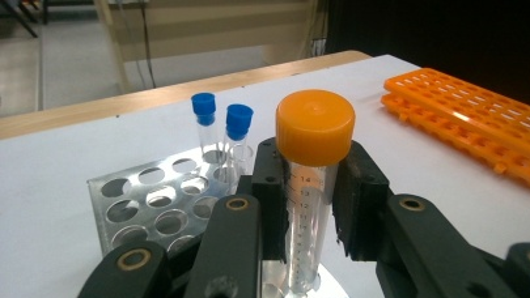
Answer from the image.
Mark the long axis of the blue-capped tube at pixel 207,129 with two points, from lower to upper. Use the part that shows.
213,165 and 201,93
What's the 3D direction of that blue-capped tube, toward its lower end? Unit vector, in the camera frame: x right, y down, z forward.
(-0.03, 0.67, 0.74)
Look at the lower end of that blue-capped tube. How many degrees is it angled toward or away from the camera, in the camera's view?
away by 44°
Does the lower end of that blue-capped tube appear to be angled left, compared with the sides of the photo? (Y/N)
N
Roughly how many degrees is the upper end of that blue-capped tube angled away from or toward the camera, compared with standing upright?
toward by 10°
